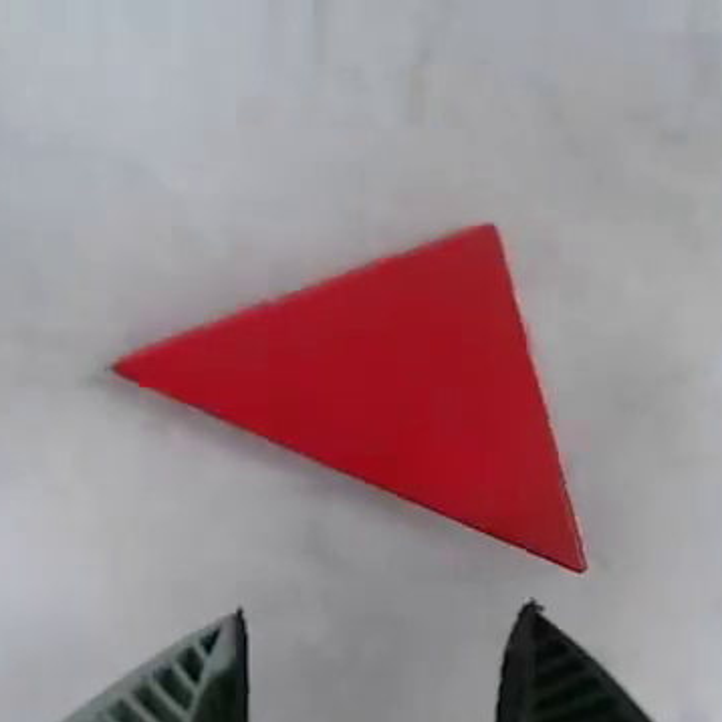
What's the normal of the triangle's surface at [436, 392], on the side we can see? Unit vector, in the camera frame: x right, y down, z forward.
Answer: (0.18, 0.11, -0.98)
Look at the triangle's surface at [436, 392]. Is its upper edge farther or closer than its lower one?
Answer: closer
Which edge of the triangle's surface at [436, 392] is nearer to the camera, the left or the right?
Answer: the left edge
